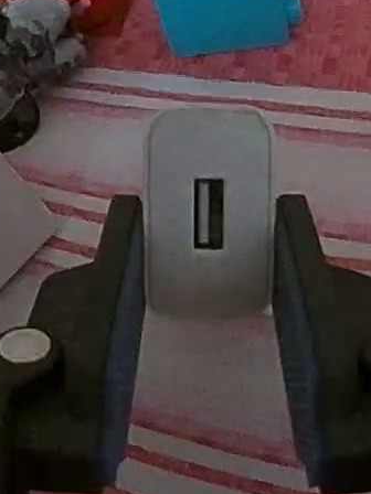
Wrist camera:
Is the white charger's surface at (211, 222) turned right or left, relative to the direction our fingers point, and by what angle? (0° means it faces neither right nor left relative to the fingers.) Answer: 2° left
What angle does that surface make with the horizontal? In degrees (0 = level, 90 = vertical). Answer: 40°
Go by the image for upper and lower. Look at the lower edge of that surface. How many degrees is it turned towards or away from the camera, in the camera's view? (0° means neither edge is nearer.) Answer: 6° away
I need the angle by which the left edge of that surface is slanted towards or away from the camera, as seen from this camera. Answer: 1° away
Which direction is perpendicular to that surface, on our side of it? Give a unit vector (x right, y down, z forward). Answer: [-0.06, 0.14, -0.99]
